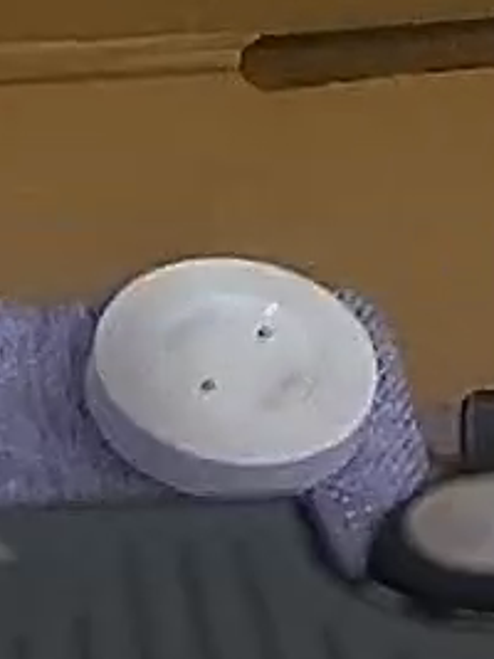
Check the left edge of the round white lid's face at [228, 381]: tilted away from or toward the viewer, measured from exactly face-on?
toward the viewer

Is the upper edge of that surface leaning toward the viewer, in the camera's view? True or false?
false

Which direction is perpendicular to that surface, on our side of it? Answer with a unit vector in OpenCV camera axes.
[0.18, -0.64, -0.75]

